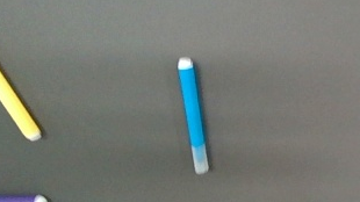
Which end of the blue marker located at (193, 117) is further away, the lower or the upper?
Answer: Lower.
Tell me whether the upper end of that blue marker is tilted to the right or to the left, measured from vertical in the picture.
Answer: Left.
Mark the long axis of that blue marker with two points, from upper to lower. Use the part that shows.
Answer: (184, 58) and (202, 173)
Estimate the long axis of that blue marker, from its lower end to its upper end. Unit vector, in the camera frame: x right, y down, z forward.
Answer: x=-0.12, y=-0.93, z=-0.34
